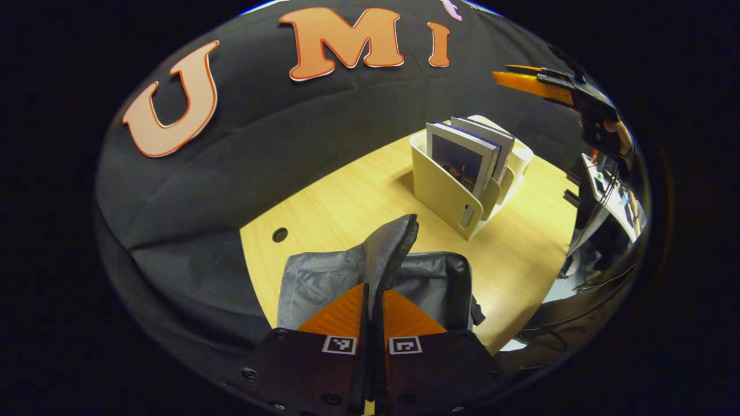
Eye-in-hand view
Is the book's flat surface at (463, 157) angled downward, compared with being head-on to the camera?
yes
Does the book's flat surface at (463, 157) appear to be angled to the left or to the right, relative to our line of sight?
left
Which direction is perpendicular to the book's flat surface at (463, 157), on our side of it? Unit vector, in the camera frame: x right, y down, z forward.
[-0.85, 0.47, -0.25]
